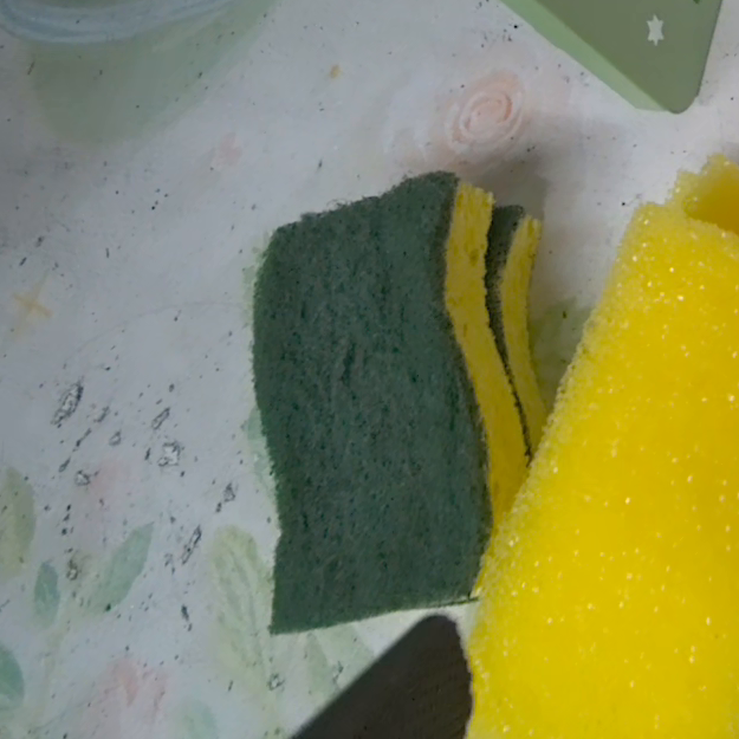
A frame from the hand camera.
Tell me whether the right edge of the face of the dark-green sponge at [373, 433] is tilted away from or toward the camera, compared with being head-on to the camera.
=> Toward.
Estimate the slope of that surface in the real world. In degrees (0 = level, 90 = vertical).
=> 2°.
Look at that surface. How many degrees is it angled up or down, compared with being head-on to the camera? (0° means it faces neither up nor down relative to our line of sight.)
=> 5° up.
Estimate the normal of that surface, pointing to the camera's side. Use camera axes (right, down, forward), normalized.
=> [-0.71, -0.12, -0.69]
